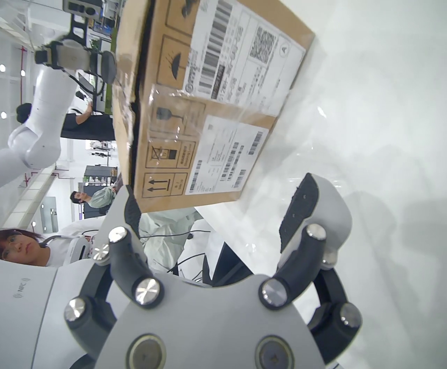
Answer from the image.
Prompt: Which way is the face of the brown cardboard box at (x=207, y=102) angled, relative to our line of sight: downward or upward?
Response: Downward

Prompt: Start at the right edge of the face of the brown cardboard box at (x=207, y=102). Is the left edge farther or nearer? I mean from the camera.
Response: Nearer

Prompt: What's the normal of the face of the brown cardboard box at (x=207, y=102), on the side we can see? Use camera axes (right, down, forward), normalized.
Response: (0.49, 0.60, -0.63)

